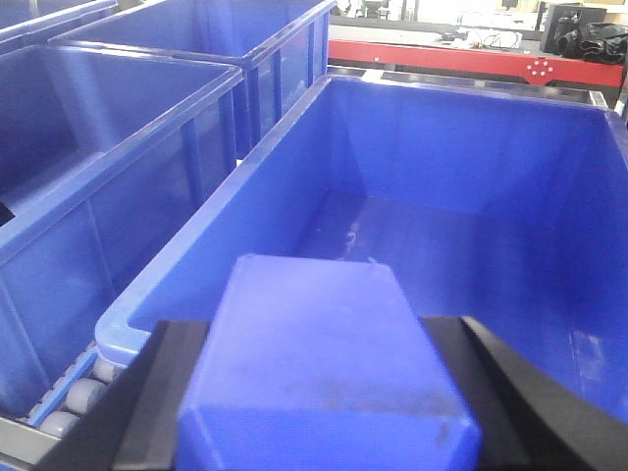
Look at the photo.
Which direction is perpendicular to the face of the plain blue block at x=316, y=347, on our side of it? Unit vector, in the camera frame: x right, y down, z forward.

x=0.06, y=-0.93, z=-0.37

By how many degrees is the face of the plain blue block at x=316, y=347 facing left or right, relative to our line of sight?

right by 6 degrees

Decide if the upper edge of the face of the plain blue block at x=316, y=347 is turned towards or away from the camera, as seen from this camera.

away

